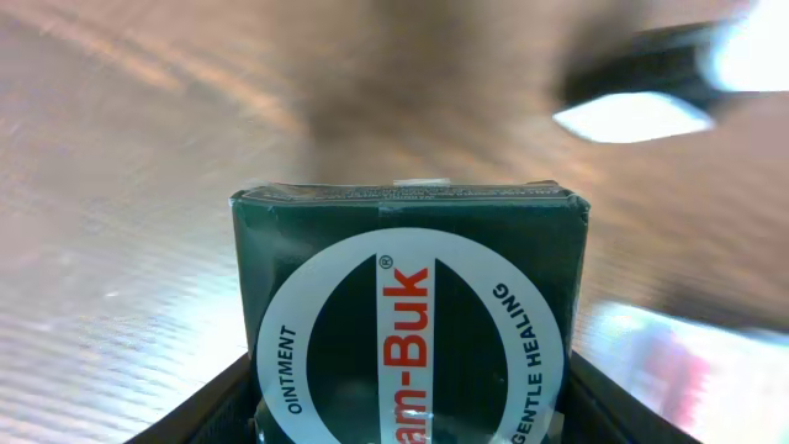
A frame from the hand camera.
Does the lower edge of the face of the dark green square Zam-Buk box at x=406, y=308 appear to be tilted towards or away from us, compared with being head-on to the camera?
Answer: Away from us
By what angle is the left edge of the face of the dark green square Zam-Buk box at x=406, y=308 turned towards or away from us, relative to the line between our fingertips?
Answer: Away from us by 2°
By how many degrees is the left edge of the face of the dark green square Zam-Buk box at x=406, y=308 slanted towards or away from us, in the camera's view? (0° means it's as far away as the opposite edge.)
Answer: Away from us by 1°
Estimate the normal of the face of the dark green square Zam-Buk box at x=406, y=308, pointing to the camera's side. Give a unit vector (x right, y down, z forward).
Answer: [-0.04, 0.18, -0.98]
